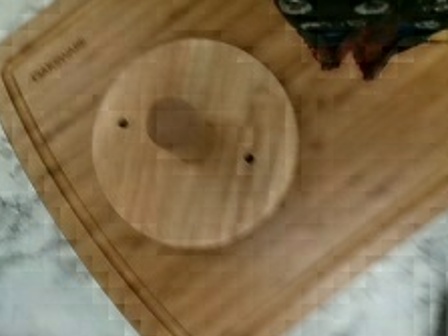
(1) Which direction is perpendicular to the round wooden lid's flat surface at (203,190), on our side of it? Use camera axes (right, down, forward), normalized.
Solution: [-0.14, -0.13, -0.98]
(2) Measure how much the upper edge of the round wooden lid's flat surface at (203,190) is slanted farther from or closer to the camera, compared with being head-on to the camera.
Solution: 6 degrees farther
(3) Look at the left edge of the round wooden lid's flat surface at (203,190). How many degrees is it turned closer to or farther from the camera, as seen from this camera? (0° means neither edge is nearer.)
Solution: 10 degrees farther
